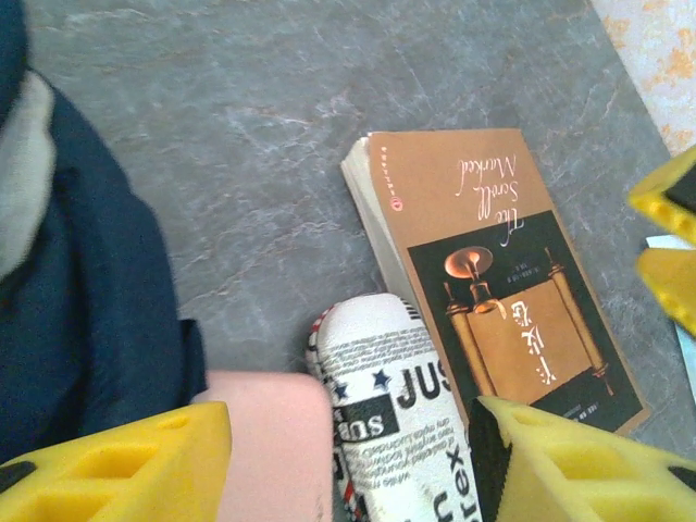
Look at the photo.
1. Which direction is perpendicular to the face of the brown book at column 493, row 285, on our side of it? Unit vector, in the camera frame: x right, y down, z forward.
[0.45, -0.28, -0.85]
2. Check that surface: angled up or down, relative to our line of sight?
up
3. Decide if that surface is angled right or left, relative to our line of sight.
right
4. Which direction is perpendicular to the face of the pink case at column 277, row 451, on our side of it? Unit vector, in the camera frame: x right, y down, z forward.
[0.40, -0.32, -0.86]
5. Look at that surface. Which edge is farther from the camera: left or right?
right
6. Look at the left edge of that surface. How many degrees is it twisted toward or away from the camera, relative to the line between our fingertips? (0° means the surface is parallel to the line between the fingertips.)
toward by 25°
